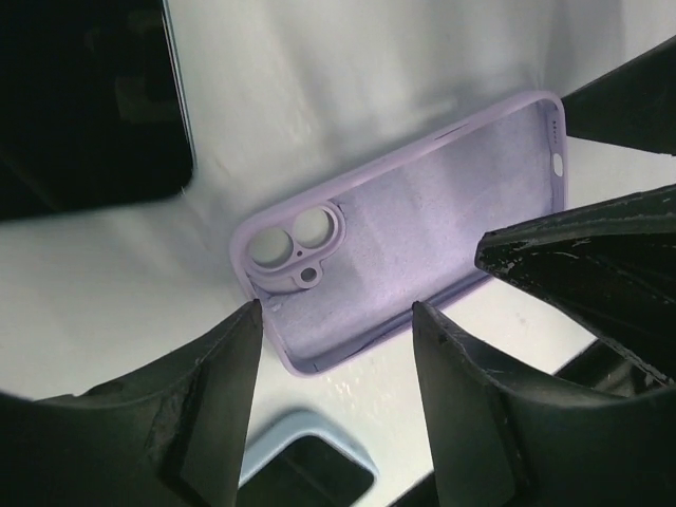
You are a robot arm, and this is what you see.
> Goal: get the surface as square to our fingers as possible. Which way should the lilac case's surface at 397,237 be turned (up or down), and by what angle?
Turn it down by 28 degrees
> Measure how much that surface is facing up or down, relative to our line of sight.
Down by 21 degrees
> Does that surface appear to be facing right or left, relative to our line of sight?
Right
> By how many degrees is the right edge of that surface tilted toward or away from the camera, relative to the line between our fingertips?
Away by 23 degrees
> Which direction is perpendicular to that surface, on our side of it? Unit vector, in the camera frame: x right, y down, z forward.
[0.38, 0.34, -0.86]
